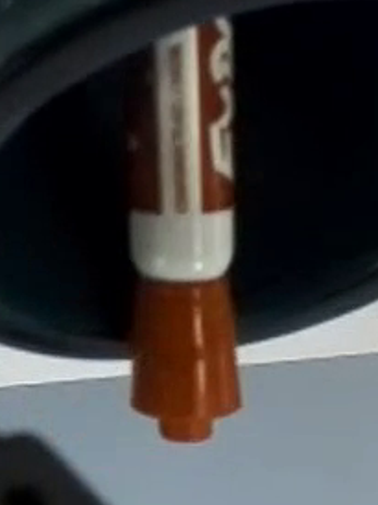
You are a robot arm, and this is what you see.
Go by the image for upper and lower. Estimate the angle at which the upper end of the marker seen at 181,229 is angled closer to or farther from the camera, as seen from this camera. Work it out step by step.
Ends: upper 177,21; lower 184,441
Axis, lower to upper (right, down, forward): [-0.01, -0.97, -0.24]
Result: 14 degrees closer
